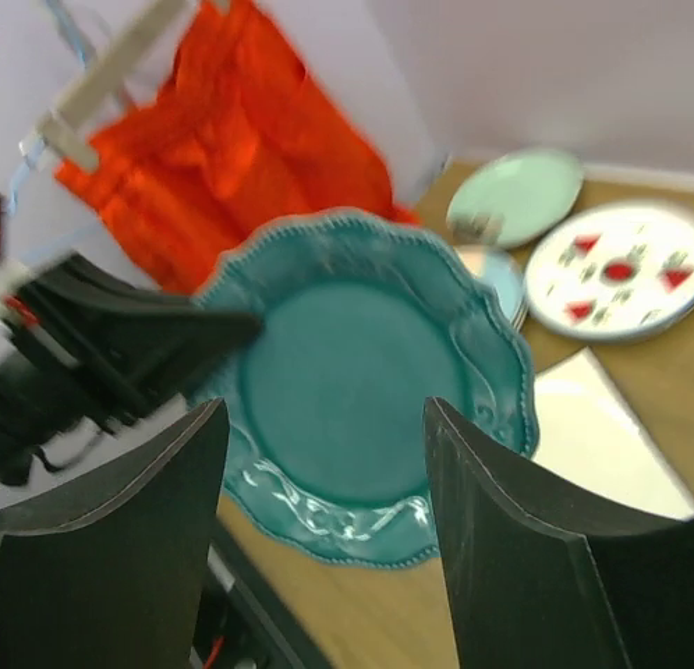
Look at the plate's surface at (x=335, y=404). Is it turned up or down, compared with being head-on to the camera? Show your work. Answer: Normal (right, down, forward): x=-0.29, y=0.18, z=-0.94
Result: Down.
